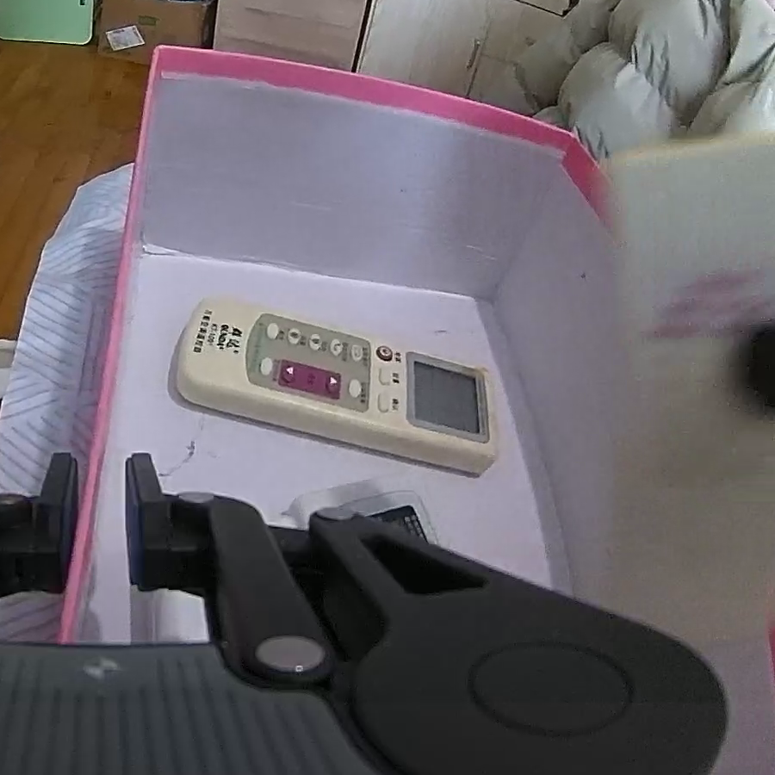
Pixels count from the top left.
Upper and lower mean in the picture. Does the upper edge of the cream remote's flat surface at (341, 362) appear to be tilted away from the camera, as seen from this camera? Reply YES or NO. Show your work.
Normal (right, down, forward): x=0.39, y=-0.57, z=-0.72
Result: YES
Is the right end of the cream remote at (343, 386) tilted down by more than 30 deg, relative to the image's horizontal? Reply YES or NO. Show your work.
Ends: right (503, 430); left (180, 342)
Result: NO
